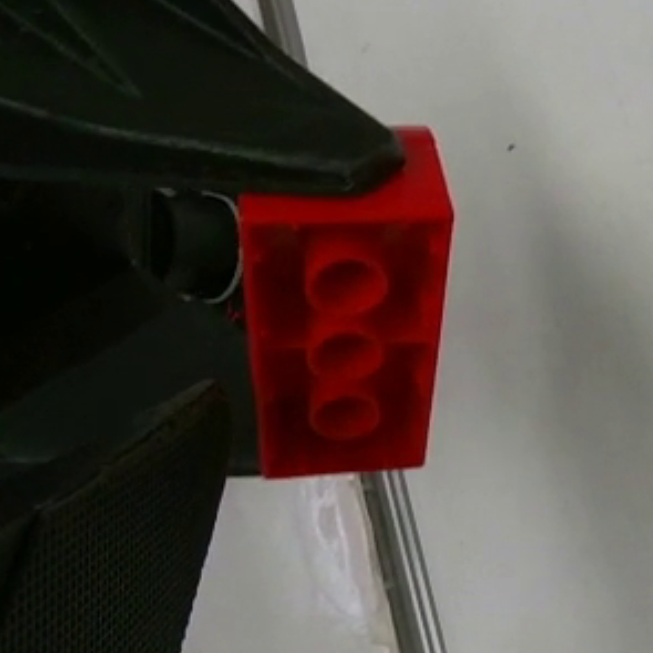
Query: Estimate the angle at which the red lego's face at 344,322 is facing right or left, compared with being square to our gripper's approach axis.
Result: 10 deg right
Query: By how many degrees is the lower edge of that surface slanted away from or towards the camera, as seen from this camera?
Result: 44 deg away
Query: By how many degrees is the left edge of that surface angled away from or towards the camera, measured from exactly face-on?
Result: 4 deg towards
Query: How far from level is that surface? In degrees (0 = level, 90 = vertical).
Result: 66 deg
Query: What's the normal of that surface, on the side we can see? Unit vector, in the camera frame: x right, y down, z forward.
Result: x=0.04, y=0.70, z=-0.71
